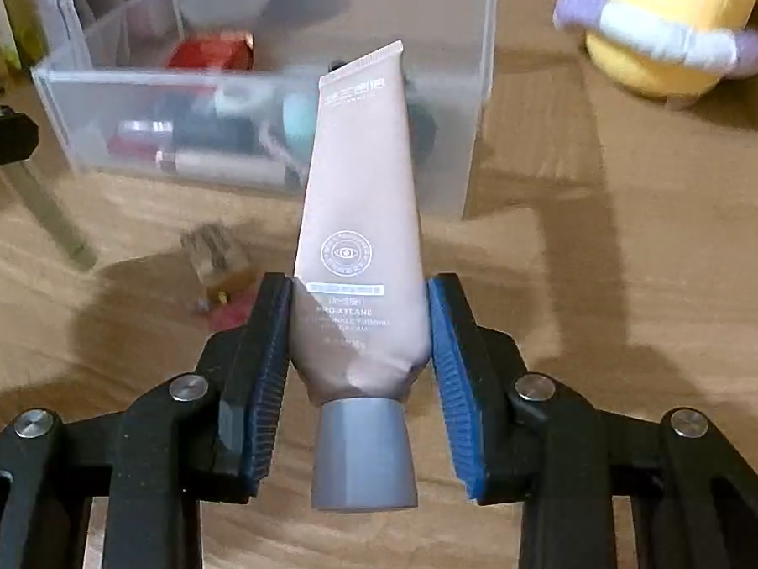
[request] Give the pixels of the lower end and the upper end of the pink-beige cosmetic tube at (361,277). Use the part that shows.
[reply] (356,511) and (365,40)
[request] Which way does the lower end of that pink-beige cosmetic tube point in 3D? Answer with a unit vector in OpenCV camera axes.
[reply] x=0.01, y=0.86, z=-0.52
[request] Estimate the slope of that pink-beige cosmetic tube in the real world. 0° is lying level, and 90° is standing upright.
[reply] 8 degrees
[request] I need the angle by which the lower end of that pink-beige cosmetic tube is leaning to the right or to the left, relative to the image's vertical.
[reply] to the left by 1 degree
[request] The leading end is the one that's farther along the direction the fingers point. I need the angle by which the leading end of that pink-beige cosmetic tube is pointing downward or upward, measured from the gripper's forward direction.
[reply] upward by 31 degrees
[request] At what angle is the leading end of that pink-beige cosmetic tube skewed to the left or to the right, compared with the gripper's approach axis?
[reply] to the right by 2 degrees
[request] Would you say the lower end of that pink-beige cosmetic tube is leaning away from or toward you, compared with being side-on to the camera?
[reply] toward me
